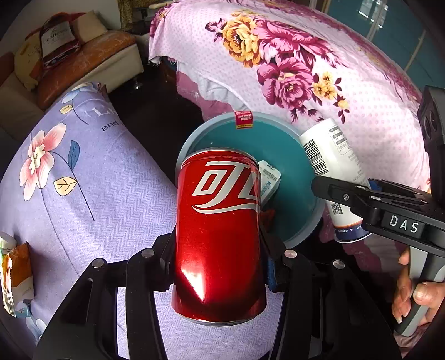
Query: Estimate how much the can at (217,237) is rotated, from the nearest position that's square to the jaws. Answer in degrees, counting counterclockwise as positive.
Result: 0
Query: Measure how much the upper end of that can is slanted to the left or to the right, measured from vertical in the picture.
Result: 0°
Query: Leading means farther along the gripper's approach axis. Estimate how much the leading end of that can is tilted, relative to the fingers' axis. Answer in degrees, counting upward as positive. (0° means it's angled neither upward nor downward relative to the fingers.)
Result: 52
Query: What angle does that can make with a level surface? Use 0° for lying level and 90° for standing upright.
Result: 0°
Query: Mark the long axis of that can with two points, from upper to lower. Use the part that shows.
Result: (218,147) and (217,325)
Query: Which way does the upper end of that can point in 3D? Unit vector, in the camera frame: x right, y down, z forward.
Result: (-0.01, -0.92, 0.38)
